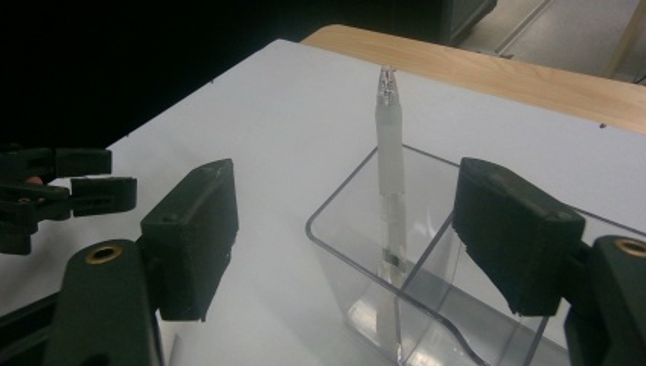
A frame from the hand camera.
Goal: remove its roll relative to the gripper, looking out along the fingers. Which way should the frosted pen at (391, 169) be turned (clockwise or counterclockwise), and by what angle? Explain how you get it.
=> Ends: upper (386, 66); lower (395, 270)
Axis, lower to upper (right, down, forward): (-0.10, -0.95, -0.28)
Fingers: (-0.01, -0.31, 0.95)
Result: Turn it 6 degrees clockwise.
